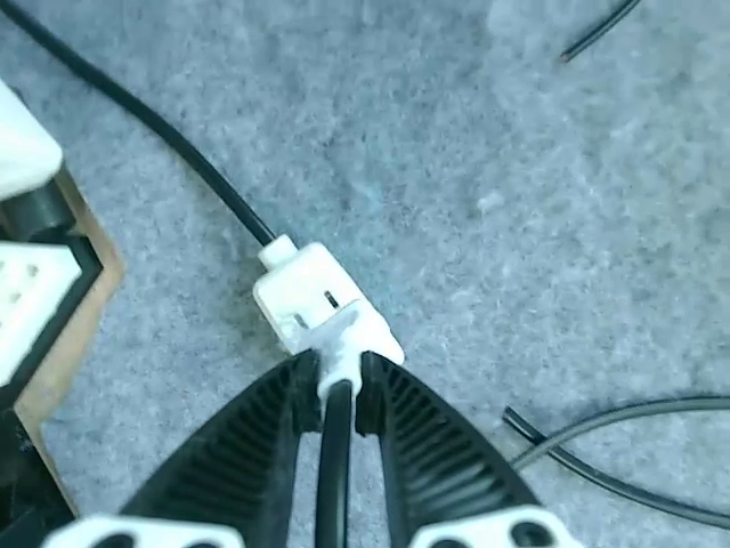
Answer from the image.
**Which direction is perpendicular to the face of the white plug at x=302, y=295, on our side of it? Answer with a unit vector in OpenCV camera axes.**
x=-0.02, y=-0.06, z=-1.00

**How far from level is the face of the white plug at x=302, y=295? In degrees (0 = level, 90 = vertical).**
8°

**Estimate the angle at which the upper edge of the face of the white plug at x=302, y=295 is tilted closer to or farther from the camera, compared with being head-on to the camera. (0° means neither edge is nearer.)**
farther by 1°

